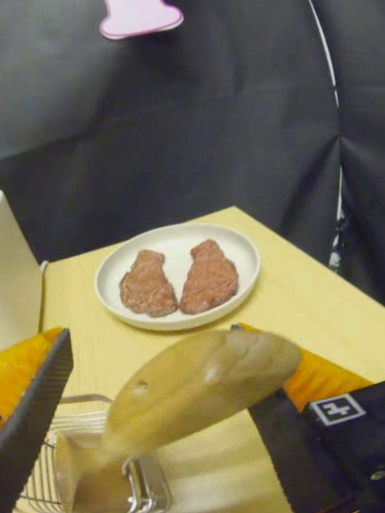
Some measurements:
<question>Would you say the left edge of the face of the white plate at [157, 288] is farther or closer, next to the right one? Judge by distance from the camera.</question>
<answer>farther</answer>
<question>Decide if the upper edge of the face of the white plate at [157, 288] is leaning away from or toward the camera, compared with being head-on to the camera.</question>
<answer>away</answer>
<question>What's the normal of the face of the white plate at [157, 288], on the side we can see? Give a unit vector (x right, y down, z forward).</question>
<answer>(-0.22, -0.78, -0.58)</answer>
